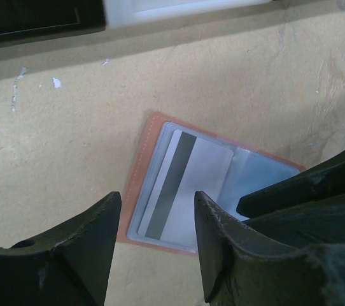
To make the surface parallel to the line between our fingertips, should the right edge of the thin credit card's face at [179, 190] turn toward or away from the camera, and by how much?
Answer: turn it 12 deg toward the camera
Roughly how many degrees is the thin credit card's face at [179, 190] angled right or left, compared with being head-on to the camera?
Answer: 15 deg right
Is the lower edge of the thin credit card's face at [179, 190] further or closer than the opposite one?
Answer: further
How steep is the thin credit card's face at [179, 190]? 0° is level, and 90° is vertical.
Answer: 3 deg
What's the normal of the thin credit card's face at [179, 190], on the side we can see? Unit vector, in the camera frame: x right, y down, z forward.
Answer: x=0.23, y=0.15, z=-0.96
